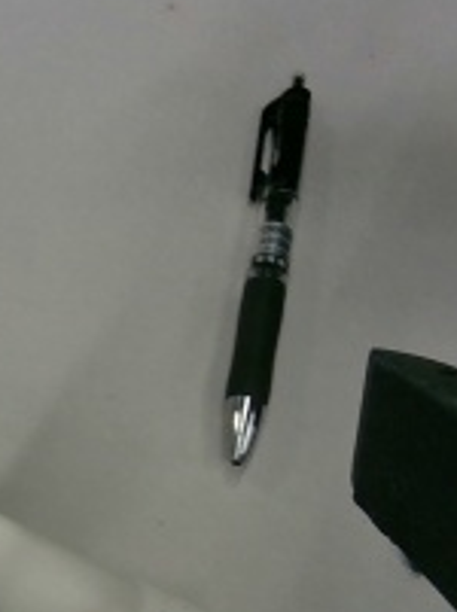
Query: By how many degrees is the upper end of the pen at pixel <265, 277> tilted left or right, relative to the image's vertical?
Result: right by 7°
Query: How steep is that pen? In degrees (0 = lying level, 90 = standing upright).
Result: 1°
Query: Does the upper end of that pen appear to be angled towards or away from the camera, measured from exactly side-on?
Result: away from the camera
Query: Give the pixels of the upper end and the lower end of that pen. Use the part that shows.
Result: <290, 77> and <240, 465>
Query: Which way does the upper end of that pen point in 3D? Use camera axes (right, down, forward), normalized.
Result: [0.12, -0.78, 0.62]
